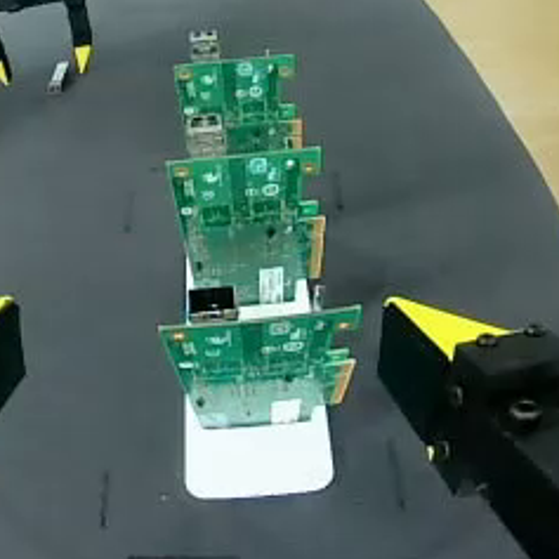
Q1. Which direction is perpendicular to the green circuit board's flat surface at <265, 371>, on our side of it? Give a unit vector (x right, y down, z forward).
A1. [0.09, 0.85, -0.52]

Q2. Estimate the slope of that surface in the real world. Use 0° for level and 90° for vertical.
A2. 88°.

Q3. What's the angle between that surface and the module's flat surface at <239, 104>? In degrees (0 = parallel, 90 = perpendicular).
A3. 4°.

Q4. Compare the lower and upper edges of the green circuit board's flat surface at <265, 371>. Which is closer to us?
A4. Upper.

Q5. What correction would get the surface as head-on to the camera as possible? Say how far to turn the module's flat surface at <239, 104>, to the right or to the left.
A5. Turn it left by 5°.

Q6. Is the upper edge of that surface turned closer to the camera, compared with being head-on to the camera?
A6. Yes.

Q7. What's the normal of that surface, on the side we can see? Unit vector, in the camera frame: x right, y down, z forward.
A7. [0.12, 0.81, -0.57]

